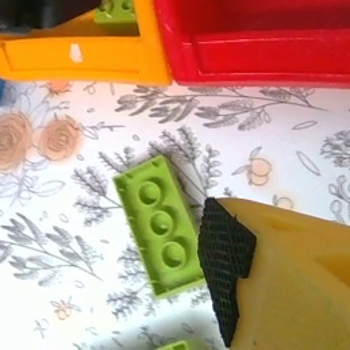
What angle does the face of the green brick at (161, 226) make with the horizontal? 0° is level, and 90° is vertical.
1 degree.

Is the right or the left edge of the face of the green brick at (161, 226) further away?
Left.

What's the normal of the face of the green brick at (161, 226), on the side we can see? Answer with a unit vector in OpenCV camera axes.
(-0.34, -0.18, -0.92)

